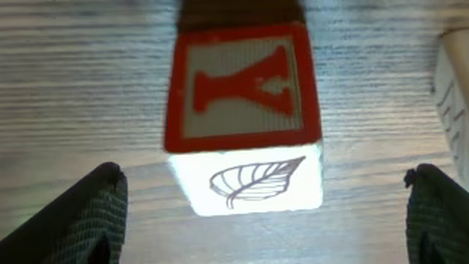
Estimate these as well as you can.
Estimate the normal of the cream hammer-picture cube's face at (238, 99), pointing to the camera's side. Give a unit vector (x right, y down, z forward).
(-0.17, -0.46, -0.87)

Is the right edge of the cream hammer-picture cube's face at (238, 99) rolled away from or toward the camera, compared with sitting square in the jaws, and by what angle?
7 degrees toward

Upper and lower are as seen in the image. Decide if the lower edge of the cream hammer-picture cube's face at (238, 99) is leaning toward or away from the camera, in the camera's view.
Toward

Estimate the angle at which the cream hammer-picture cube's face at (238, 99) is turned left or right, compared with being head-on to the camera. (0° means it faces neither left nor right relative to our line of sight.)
11 degrees left

